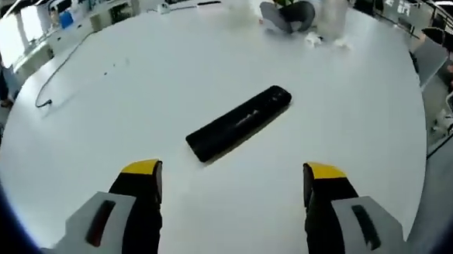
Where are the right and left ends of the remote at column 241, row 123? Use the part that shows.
column 288, row 90 and column 193, row 153
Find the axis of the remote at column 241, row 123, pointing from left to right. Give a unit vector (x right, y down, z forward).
[0.81, -0.51, 0.29]
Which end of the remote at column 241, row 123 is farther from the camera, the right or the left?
the right end
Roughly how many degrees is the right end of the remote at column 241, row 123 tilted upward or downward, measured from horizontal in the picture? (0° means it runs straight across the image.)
33 degrees upward
